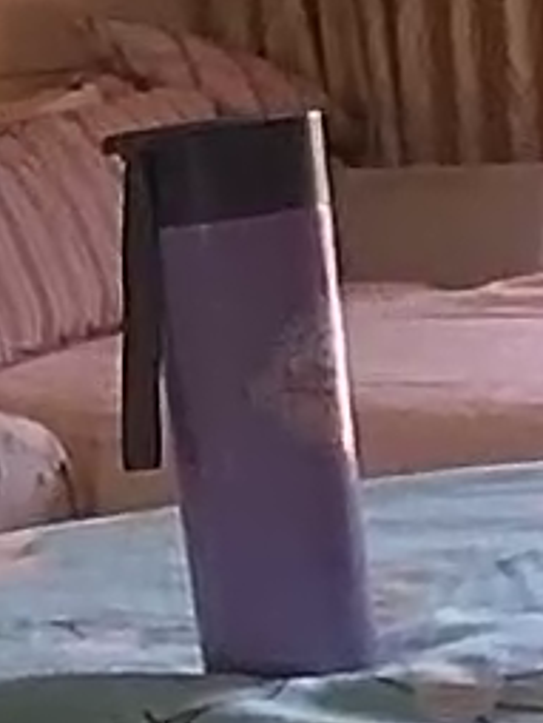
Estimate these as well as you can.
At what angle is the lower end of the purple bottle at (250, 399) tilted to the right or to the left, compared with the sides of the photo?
Right by 8 deg

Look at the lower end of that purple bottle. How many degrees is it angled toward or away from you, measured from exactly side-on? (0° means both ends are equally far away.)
Away by 10 deg

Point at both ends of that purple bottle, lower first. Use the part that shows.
(294, 681) and (214, 117)

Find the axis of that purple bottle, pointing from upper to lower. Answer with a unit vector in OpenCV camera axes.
[0.14, 0.98, 0.14]

